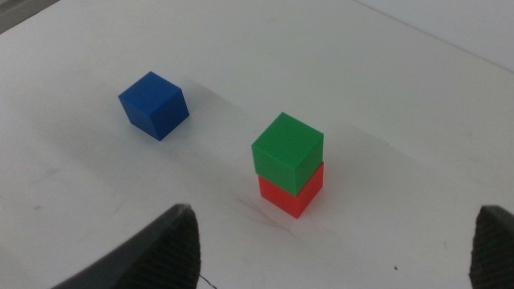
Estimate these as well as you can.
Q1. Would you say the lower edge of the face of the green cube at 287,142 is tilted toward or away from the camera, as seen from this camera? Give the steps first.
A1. Normal (right, down, forward): (-0.09, -0.53, -0.84)
Result: Toward

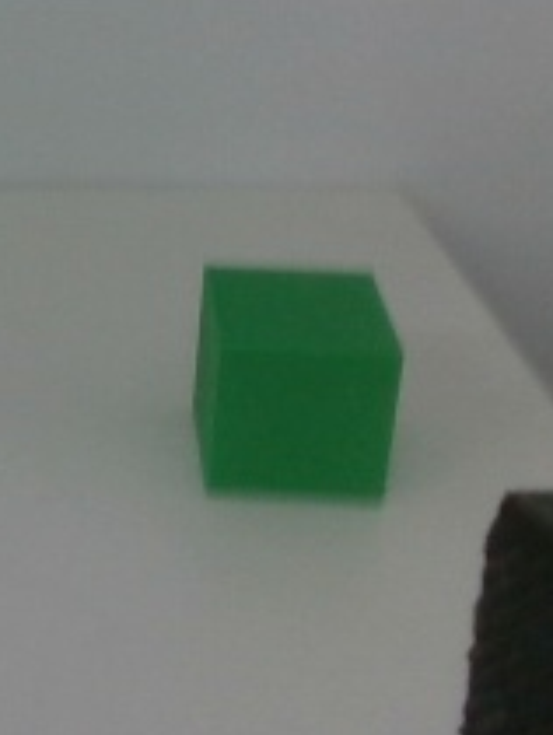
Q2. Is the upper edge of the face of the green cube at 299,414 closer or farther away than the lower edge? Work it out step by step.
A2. Normal (right, down, forward): (0.13, 0.55, -0.82)
Result: Closer

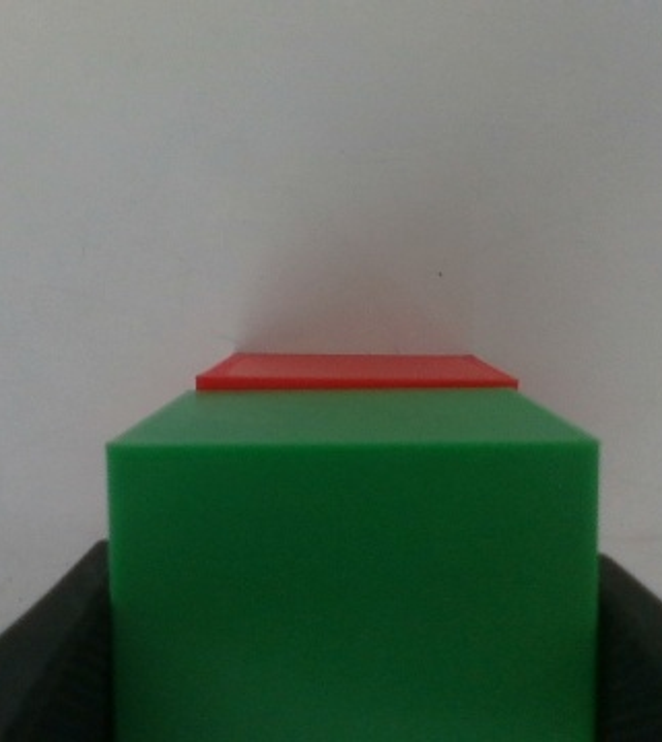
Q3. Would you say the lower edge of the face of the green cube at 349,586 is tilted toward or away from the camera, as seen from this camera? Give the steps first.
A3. Normal (right, down, forward): (0.03, 0.08, -1.00)
Result: Away

